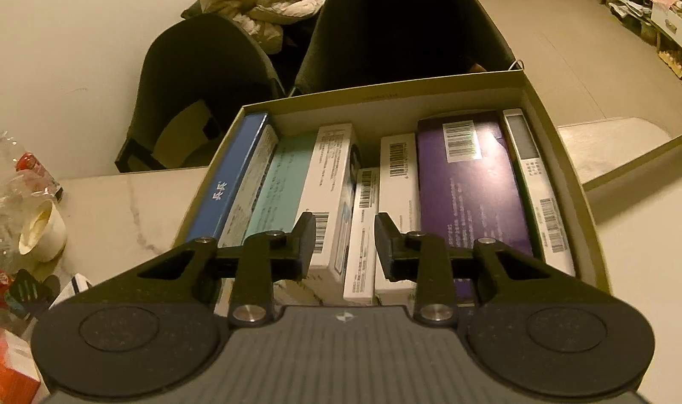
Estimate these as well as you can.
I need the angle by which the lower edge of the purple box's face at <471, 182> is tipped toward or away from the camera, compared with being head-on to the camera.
36 degrees toward
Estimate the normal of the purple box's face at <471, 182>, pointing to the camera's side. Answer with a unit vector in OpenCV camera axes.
x=-0.31, y=-0.55, z=-0.77
